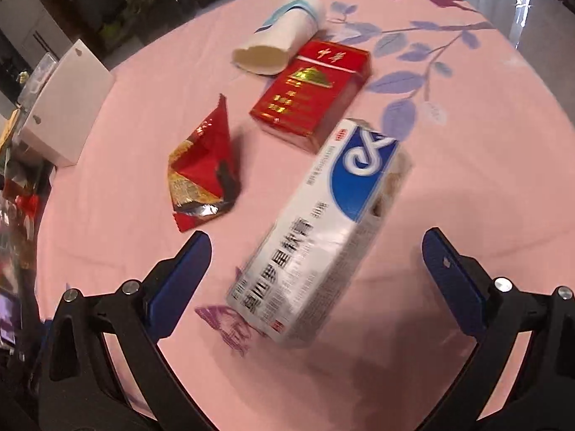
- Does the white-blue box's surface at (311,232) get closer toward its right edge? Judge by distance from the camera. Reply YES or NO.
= YES
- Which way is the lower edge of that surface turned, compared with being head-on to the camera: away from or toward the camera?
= Toward.
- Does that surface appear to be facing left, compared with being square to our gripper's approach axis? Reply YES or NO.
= YES
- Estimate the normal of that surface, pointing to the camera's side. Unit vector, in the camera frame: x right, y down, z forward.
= x=-0.30, y=-0.28, z=-0.91
